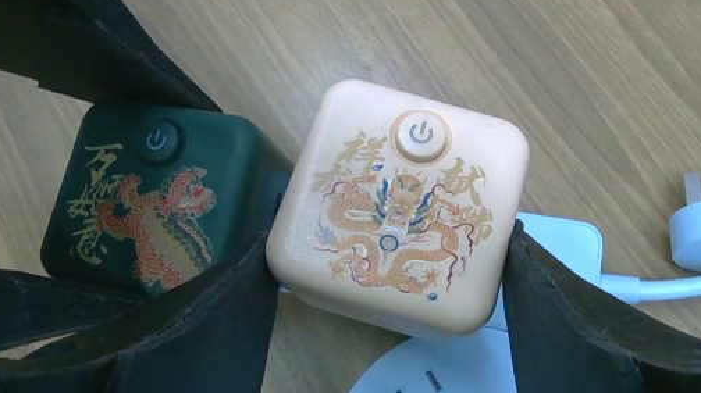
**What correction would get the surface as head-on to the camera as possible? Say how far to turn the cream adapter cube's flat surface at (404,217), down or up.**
Turn it 11 degrees down

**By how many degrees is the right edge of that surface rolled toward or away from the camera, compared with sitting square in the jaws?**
3 degrees away from the camera

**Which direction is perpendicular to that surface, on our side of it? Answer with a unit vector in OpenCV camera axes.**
x=-0.07, y=-0.23, z=-0.97

